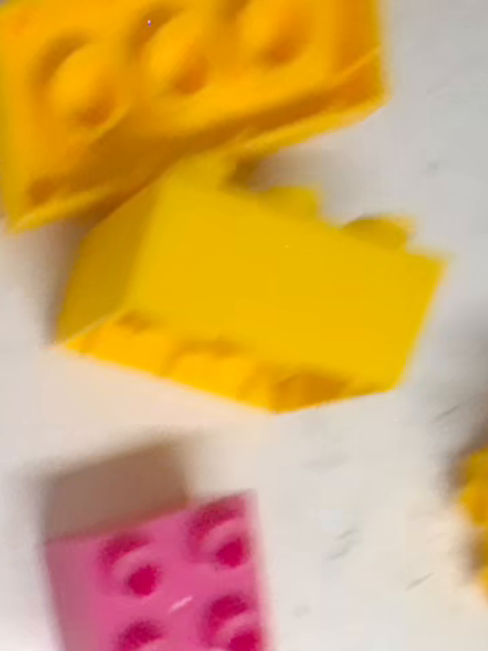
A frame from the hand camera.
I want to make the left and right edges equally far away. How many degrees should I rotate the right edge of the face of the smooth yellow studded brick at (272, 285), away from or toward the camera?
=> turn it 30° toward the camera
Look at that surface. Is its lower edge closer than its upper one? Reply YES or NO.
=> YES
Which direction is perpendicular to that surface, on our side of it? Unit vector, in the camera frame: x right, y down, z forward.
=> [0.48, -0.11, -0.87]
